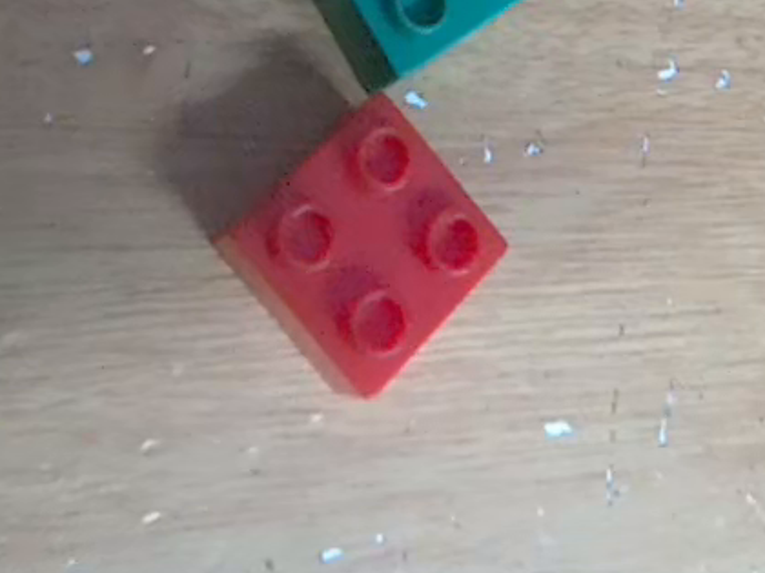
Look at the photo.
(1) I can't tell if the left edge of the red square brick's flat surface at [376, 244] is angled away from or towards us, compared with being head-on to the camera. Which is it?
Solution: towards us
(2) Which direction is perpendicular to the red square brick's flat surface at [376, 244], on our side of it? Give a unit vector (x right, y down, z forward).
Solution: x=0.24, y=0.02, z=-0.97
